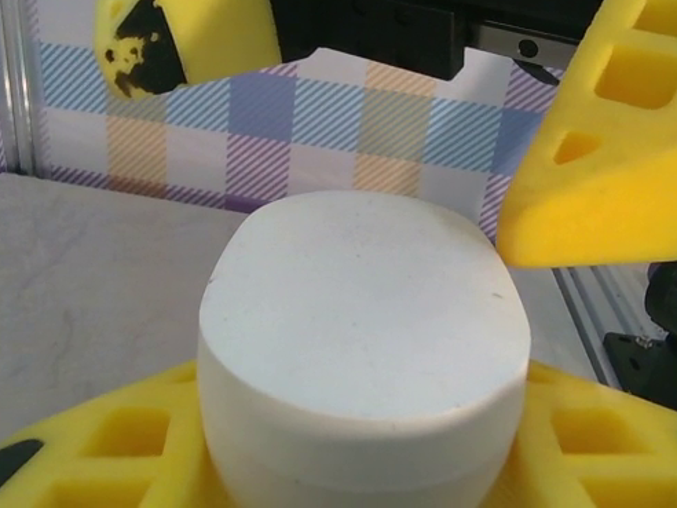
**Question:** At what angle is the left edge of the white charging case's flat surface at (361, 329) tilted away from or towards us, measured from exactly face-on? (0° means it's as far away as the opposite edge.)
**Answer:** towards us by 6°

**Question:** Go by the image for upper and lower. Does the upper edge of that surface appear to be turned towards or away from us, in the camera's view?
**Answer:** away from us

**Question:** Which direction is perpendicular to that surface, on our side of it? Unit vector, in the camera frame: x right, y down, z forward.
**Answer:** [0.05, -0.83, -0.55]

